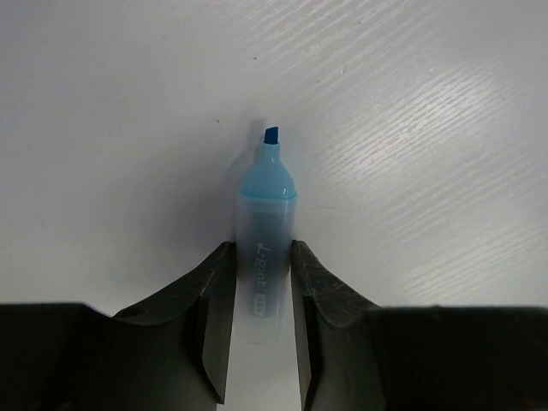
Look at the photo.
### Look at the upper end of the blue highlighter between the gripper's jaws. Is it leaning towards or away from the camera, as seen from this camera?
towards

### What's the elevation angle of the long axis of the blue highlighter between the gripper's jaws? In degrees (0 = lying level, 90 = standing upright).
1°

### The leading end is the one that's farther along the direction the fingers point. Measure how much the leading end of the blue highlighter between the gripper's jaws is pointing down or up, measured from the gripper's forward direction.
up by 63°

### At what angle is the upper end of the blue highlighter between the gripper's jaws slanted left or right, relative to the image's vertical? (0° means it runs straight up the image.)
right by 4°

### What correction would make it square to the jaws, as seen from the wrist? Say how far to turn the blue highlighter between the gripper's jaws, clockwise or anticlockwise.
turn it anticlockwise by 5°

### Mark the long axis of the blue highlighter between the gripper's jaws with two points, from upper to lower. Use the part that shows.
[270, 127] and [256, 343]

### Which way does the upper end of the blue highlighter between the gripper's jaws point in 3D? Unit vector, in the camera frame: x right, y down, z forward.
x=0.07, y=-0.92, z=-0.40

